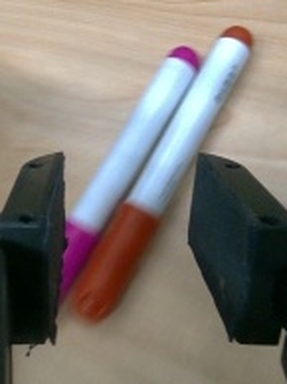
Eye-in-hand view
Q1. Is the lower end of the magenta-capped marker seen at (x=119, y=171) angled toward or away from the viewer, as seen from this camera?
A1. Toward

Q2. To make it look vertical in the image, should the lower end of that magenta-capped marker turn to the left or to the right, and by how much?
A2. Turn it right by 31 degrees

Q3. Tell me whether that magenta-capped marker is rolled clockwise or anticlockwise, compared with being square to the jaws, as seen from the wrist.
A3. Clockwise

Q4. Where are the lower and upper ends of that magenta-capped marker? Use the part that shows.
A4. (x=48, y=289) and (x=190, y=49)

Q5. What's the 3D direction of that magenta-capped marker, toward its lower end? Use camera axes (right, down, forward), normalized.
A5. [-0.49, 0.85, -0.19]

